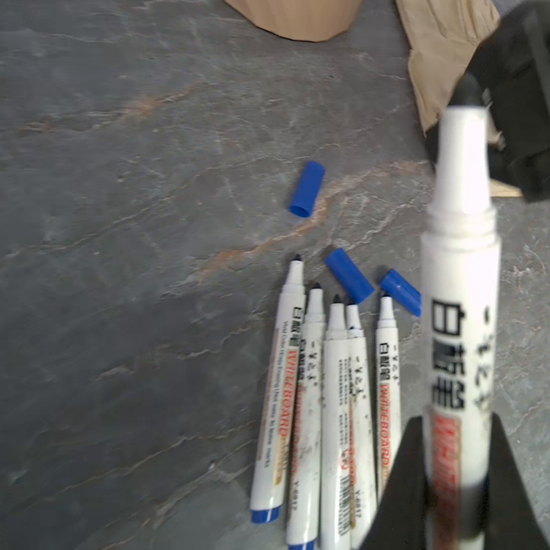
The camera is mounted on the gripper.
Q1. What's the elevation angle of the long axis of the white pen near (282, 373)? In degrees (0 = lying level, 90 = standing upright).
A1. 1 degree

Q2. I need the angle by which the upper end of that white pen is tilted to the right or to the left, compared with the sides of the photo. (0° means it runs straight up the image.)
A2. 7 degrees to the right

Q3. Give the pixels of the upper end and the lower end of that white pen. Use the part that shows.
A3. (297, 254) and (264, 522)

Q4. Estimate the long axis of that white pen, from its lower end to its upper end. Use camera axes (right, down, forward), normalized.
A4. [0.12, -0.95, 0.28]

